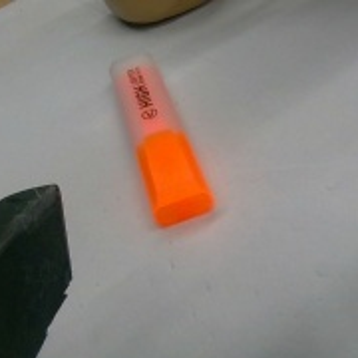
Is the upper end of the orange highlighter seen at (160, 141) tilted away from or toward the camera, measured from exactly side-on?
away
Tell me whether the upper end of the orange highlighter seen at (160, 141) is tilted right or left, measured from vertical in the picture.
left
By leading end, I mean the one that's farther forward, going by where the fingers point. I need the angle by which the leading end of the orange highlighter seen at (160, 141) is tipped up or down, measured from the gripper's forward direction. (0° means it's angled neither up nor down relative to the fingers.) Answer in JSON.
{"direction": "up", "degrees": 32}
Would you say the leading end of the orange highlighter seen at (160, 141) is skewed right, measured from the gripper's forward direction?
no
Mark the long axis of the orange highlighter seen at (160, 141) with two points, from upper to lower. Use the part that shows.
(129, 57) and (189, 218)
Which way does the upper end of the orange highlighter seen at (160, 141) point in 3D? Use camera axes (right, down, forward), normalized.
(-0.24, -0.64, 0.73)
